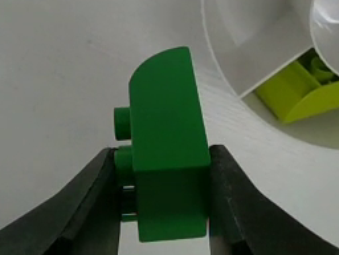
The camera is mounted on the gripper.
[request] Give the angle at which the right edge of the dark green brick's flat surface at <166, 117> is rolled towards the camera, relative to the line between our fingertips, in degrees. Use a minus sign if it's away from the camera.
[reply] -2
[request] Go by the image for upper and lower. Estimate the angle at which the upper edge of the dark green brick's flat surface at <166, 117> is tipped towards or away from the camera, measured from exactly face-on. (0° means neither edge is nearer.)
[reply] away by 38°
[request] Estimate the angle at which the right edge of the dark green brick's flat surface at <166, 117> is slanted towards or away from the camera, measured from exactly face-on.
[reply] towards by 1°
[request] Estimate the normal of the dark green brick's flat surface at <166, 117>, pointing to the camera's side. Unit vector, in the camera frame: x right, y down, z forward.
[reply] x=0.00, y=-0.60, z=-0.80
